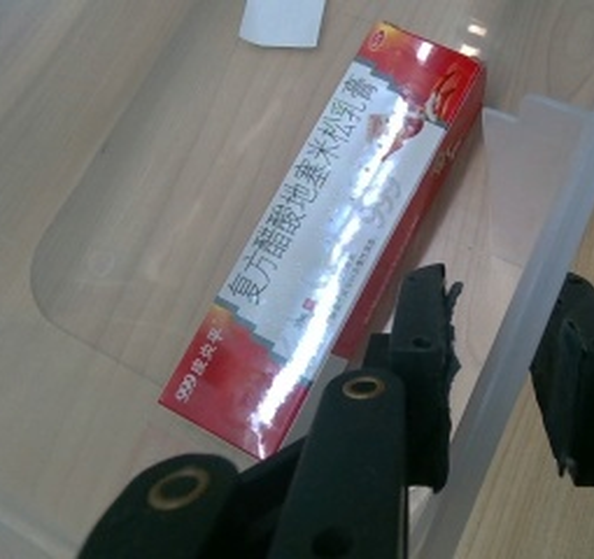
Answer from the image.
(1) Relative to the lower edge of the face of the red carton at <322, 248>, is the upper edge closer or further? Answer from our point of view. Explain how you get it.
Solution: Normal (right, down, forward): (-0.40, -0.19, -0.89)
Result: Further.
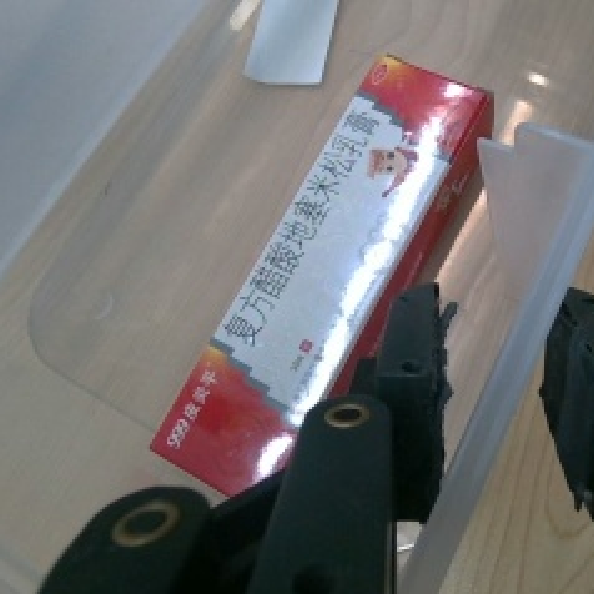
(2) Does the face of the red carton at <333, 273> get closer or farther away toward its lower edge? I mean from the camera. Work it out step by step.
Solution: Normal (right, down, forward): (-0.33, -0.24, -0.91)
Result: Closer.
